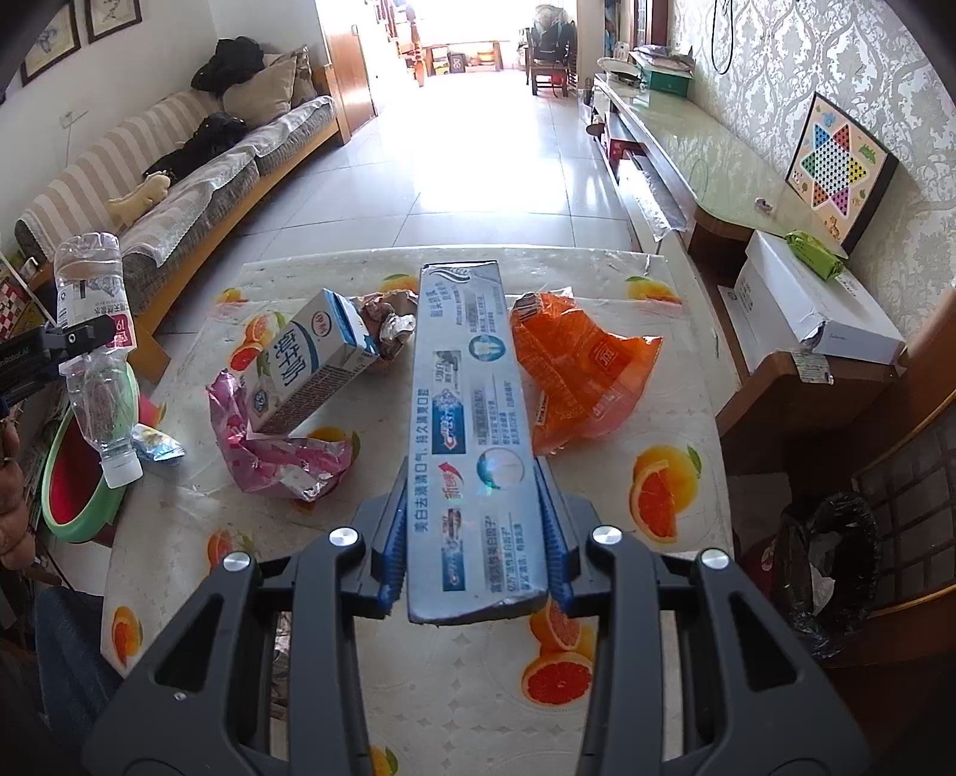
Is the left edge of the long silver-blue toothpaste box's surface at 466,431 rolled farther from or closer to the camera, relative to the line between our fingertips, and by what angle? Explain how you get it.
Normal (right, down, forward): [0.01, -0.61, -0.79]
Line between the fingertips: [1.00, 0.00, 0.01]
Result: 0°
